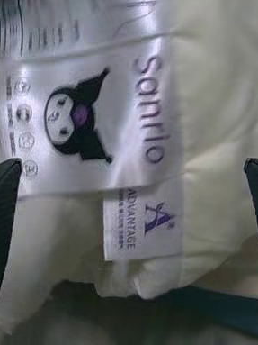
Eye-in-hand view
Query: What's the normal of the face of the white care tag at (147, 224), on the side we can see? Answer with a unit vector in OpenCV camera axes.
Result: (0.18, 0.34, -0.92)
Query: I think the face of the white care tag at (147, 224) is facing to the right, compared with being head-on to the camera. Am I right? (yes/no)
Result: yes
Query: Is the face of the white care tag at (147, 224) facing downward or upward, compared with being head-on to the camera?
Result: down
